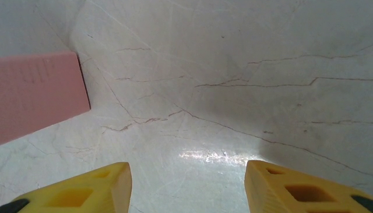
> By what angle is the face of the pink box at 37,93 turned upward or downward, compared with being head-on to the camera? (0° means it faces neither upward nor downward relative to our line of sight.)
Down by 1°
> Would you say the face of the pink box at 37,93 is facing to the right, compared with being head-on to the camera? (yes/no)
Yes
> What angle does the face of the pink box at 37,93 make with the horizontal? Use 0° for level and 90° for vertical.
90°
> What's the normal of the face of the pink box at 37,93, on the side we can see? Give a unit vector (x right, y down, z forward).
x=0.87, y=0.04, z=-0.50
